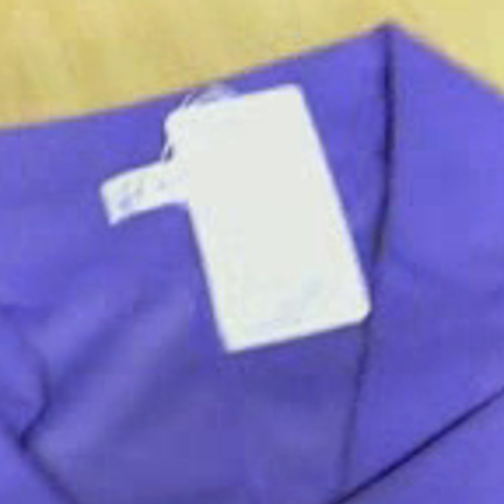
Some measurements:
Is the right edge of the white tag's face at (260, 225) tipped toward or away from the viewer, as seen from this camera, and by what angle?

toward by 4 degrees

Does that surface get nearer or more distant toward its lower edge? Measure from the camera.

nearer

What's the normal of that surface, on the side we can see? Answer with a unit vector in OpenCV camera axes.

[-0.06, -0.44, -0.90]

